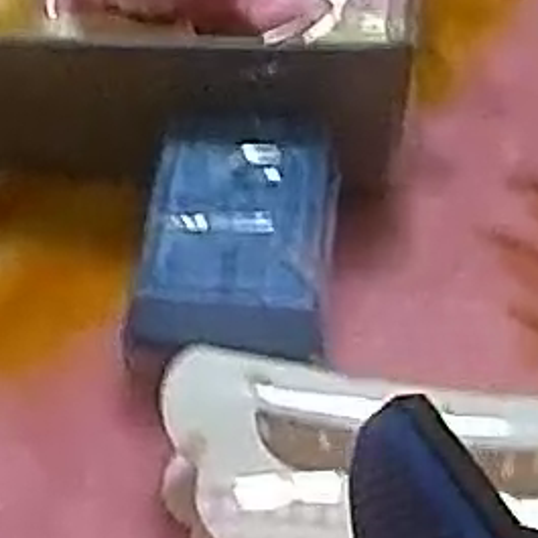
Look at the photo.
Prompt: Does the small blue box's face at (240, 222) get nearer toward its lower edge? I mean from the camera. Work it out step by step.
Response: Normal (right, down, forward): [0.00, -0.60, -0.80]
Result: Yes.

